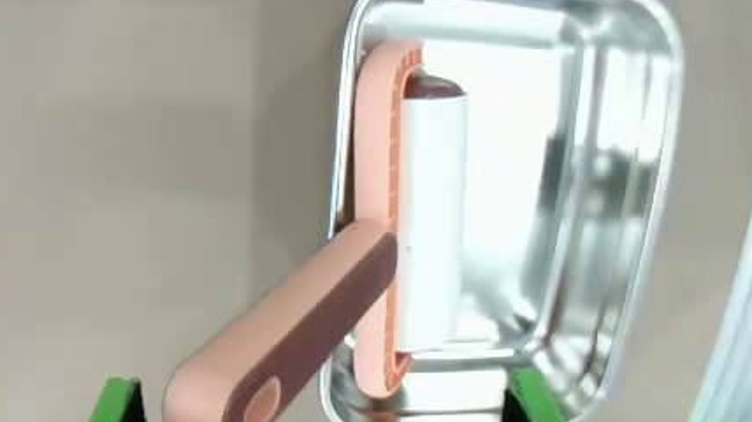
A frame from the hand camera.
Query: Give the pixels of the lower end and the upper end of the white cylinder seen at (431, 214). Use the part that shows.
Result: (426, 353) and (433, 74)
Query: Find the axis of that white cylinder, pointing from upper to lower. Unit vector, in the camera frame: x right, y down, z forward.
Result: [0.01, 0.94, 0.34]
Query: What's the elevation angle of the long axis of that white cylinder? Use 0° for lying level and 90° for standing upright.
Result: 1°.
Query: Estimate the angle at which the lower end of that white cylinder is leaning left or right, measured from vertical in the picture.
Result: 1° left.
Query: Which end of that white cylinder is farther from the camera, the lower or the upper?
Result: Lower.
